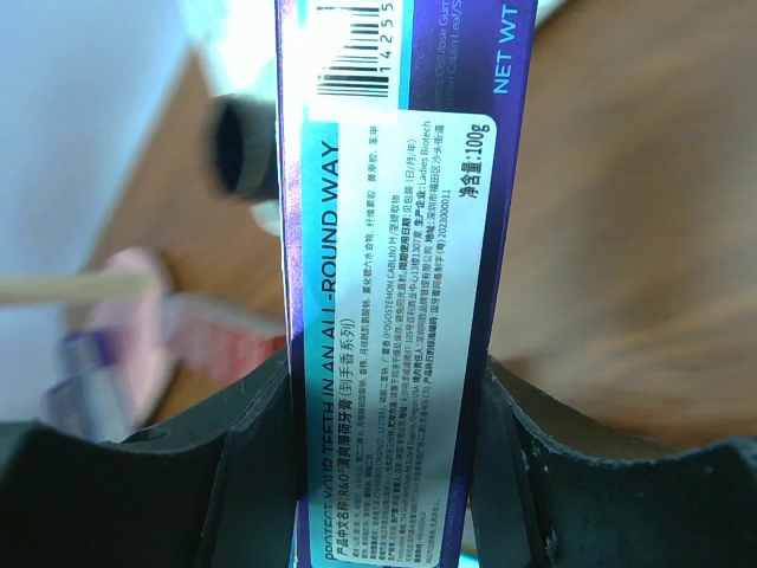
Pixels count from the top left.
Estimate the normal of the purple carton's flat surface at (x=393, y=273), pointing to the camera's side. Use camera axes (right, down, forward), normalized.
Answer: [-0.02, 0.33, -0.94]
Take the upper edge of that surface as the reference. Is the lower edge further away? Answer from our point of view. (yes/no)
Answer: Yes
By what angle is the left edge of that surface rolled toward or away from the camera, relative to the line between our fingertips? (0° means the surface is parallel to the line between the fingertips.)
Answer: 0°
